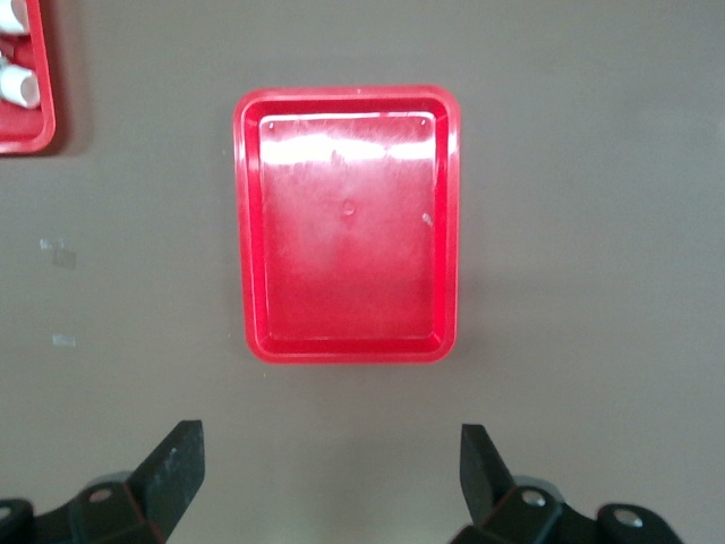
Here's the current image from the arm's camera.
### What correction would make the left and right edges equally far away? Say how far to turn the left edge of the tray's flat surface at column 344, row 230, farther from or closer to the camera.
Turn it 4 degrees closer to the camera

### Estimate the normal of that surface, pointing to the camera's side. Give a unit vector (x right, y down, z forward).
x=-0.03, y=0.16, z=-0.99

